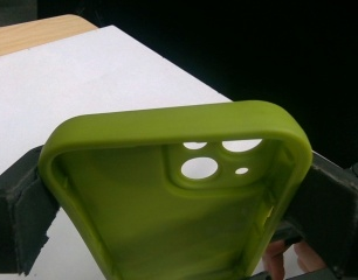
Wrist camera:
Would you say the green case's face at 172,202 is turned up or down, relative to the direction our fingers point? Down
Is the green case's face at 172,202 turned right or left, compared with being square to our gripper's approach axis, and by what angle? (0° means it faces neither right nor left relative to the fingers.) Right by 1 deg
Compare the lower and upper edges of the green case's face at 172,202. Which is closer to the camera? The upper edge
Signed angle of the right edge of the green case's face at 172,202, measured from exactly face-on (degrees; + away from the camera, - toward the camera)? 8
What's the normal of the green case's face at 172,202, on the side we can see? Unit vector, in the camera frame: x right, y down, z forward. [0.11, 0.62, -0.78]
